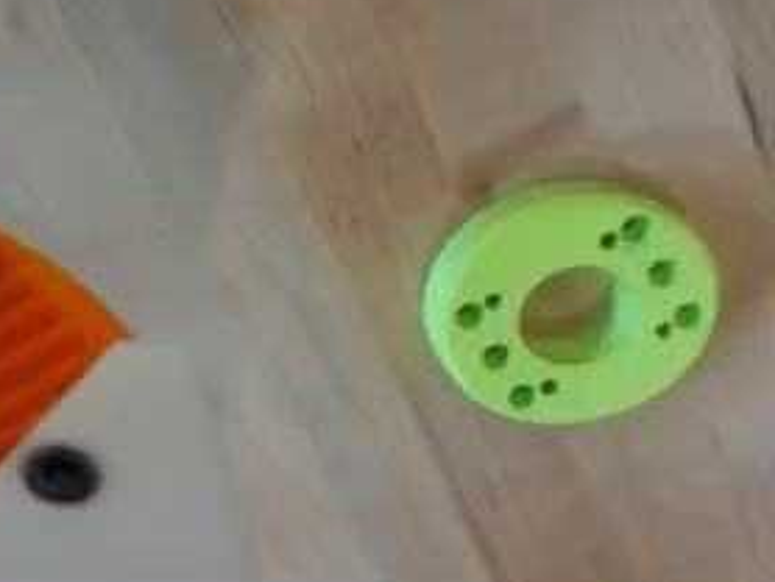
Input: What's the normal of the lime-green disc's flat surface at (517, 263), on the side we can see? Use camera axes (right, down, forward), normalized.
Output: (0.27, 0.30, -0.91)
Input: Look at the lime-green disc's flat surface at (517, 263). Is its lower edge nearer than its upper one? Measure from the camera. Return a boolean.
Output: false
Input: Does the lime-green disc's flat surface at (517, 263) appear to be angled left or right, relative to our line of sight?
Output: right
